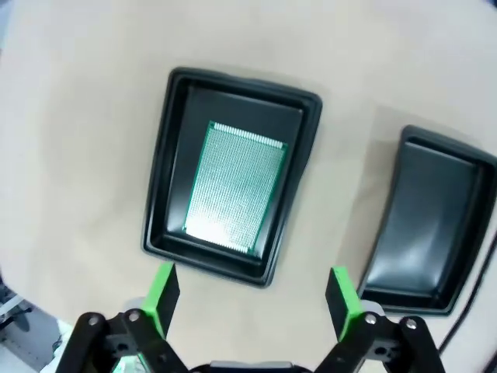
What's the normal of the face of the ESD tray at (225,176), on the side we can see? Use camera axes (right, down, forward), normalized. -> x=-0.14, y=0.19, z=-0.97
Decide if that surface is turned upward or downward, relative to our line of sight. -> down
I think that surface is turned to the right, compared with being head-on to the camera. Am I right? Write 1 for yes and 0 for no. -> 0
